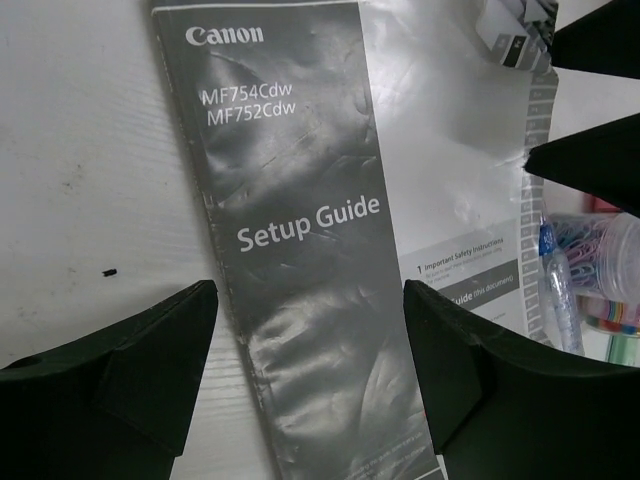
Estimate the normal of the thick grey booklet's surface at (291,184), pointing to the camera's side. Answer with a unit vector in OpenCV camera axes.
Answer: x=0.45, y=0.07, z=-0.89
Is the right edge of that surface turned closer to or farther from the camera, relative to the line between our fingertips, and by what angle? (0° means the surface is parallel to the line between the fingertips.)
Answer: farther from the camera by 27°
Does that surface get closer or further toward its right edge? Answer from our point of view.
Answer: further
